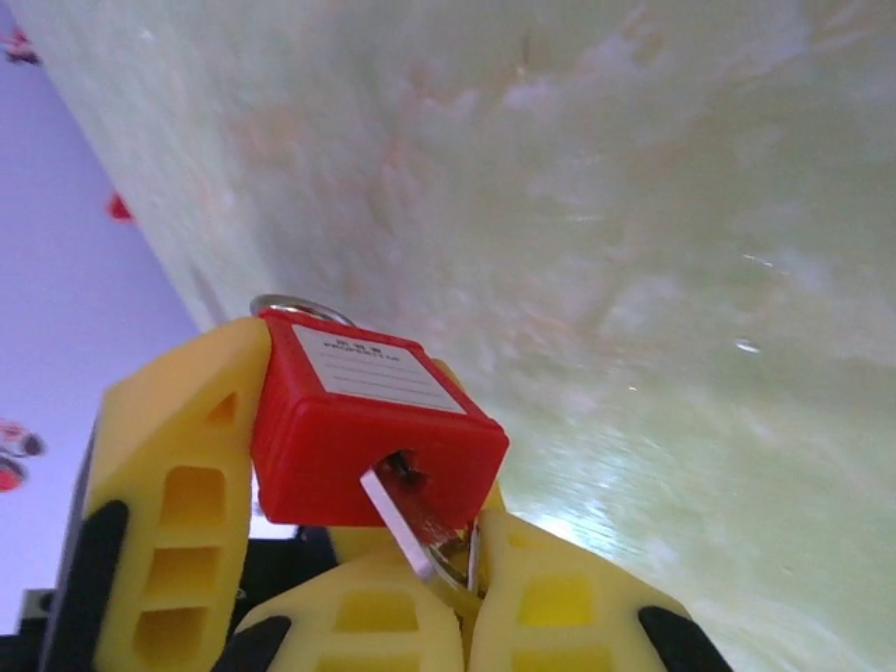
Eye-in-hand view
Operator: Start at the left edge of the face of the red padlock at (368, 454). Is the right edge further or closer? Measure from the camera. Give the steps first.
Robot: Normal (right, down, forward): (0.34, 0.38, -0.86)
Result: Further
